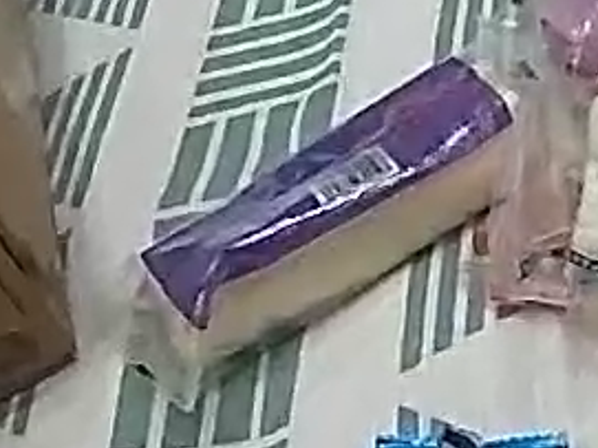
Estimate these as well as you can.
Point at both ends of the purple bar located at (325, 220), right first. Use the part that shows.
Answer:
(513, 103) and (139, 338)
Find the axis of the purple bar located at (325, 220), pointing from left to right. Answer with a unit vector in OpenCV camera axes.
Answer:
(0.85, -0.53, 0.04)
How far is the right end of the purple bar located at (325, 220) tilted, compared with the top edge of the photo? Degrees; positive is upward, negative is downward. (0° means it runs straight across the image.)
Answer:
32
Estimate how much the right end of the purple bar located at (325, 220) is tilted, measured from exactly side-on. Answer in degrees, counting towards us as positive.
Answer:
-3
